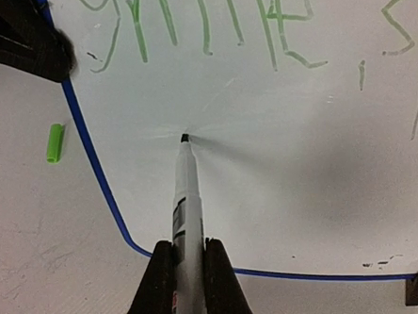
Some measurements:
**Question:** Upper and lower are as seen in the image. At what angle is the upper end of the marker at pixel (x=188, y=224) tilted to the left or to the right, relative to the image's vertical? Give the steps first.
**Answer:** Ends: upper (x=186, y=134); lower (x=190, y=313)
Result: left by 1 degree

